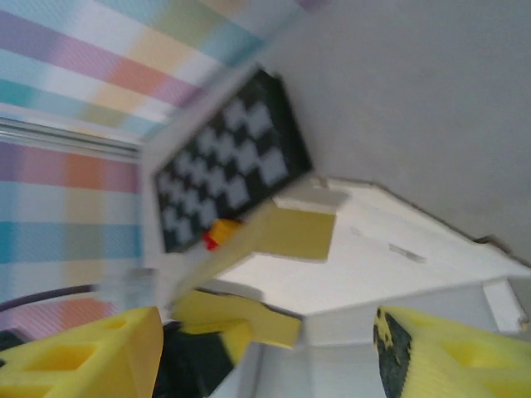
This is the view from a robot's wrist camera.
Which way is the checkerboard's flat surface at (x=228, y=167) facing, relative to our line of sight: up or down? up
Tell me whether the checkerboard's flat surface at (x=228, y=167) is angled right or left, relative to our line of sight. left
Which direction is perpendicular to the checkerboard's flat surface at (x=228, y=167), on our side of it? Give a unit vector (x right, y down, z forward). x=-0.70, y=-0.08, z=-0.71
